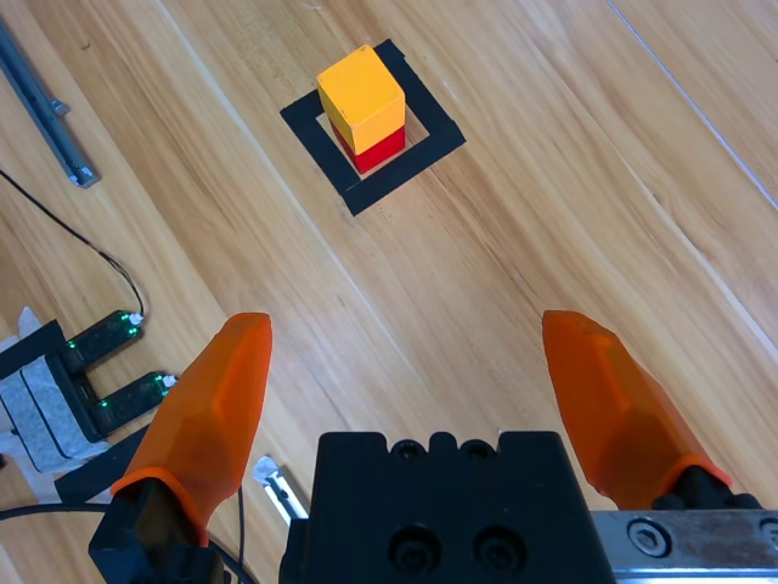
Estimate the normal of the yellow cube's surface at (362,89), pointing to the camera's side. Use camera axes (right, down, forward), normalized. [-0.03, -0.12, -0.99]
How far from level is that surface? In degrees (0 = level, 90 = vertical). 0 degrees.
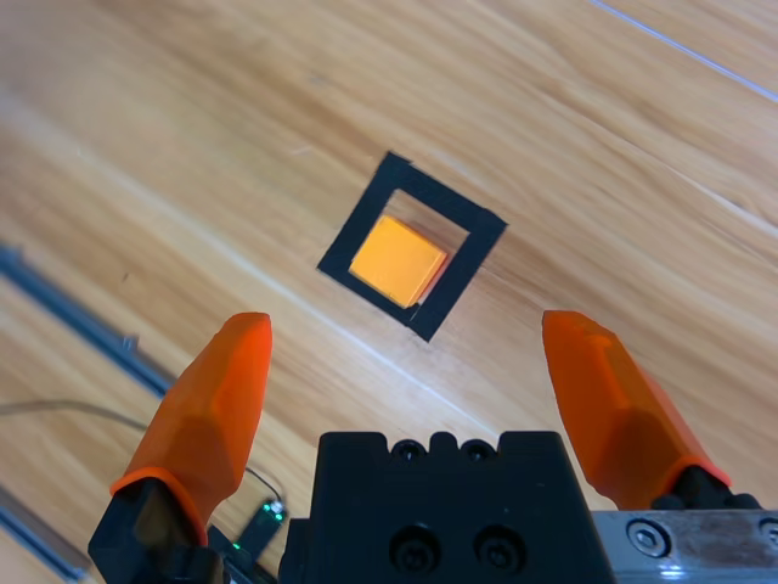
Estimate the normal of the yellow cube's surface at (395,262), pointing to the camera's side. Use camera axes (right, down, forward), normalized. [-0.19, 0.03, -0.98]
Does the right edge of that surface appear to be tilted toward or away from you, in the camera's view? Toward me.
